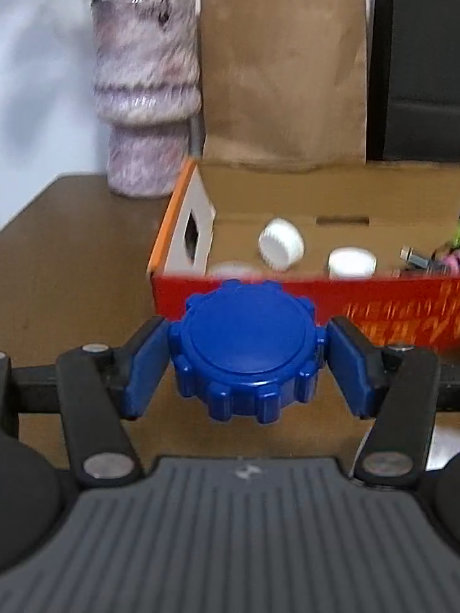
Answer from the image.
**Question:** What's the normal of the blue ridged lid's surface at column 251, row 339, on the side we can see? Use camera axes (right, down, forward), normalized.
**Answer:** x=-0.05, y=-0.67, z=-0.74

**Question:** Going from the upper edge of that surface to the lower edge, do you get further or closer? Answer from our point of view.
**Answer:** closer

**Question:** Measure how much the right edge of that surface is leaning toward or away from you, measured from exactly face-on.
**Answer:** toward by 2°

